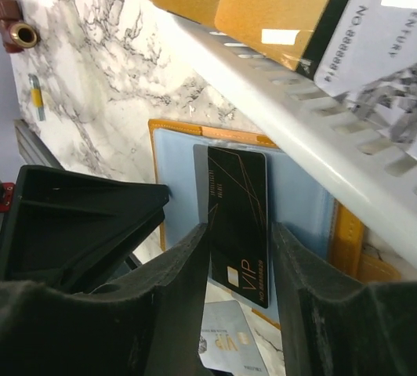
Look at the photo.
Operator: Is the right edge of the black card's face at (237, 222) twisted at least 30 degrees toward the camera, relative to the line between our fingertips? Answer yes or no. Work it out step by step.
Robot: Normal (right, down, forward): (-0.76, 0.24, -0.60)
Line between the fingertips: (0.99, -0.01, -0.14)
Result: yes
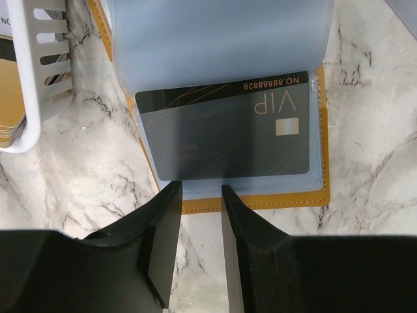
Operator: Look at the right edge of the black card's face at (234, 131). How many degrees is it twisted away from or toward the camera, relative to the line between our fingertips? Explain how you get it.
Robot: Normal (right, down, forward): (-0.17, 0.42, -0.89)
Line between the fingertips: (1.00, 0.00, -0.01)
Result: 9 degrees toward
